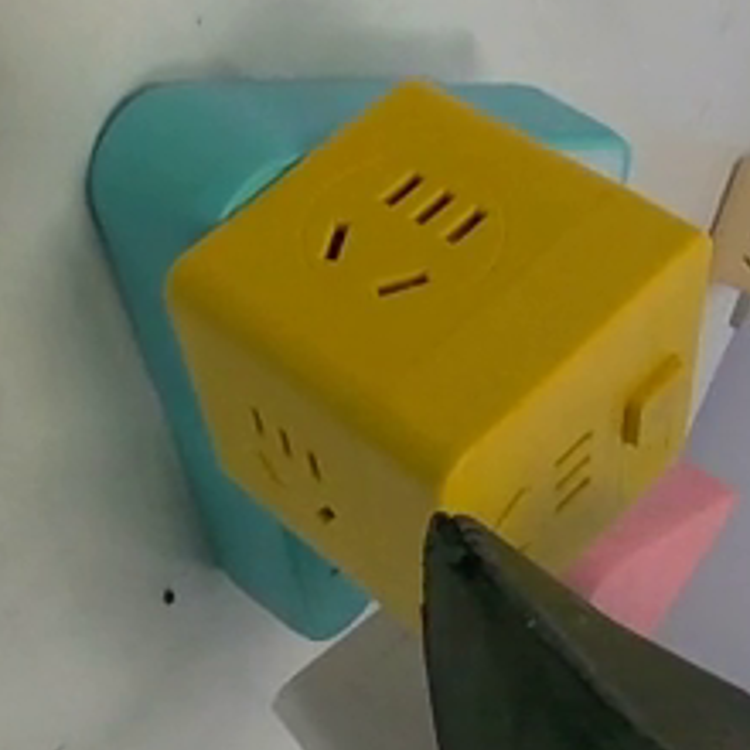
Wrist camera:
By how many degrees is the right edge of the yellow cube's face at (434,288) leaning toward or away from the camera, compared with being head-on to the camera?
6° toward
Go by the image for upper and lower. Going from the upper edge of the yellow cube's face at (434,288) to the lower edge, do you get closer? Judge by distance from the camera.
Yes
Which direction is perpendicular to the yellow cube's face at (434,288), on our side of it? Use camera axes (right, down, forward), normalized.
[-0.12, -0.51, -0.85]
